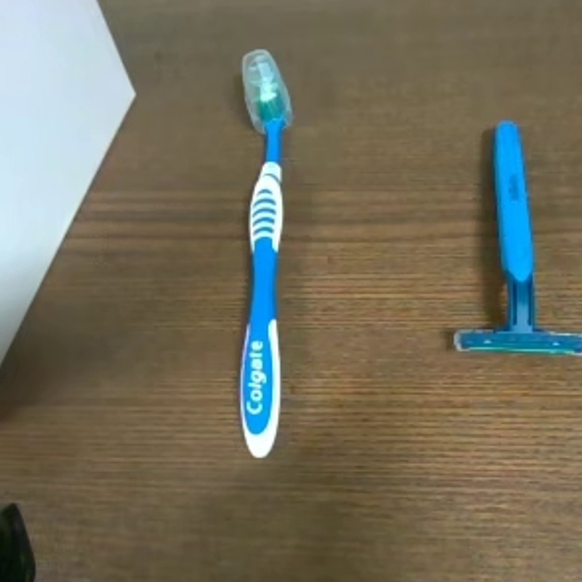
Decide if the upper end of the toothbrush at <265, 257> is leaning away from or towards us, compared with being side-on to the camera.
Away.
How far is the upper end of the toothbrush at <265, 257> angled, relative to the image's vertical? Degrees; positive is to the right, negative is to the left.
3
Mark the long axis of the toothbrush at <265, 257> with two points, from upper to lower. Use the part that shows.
<275, 50> and <256, 456>
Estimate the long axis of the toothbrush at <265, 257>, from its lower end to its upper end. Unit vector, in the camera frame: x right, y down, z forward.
x=0.01, y=-0.81, z=0.58
